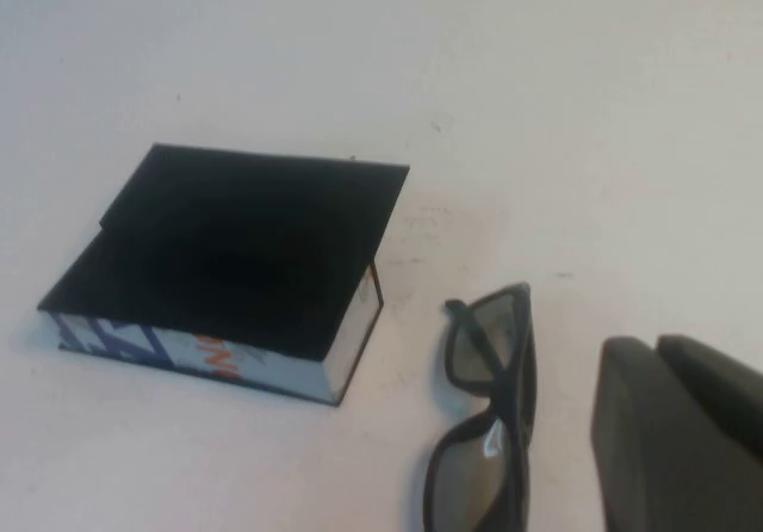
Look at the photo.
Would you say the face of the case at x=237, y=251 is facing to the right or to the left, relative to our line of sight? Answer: left
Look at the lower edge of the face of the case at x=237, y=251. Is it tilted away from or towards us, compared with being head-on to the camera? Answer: towards
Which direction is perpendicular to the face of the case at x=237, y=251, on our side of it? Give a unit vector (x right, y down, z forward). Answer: [-0.15, -0.65, -0.75]
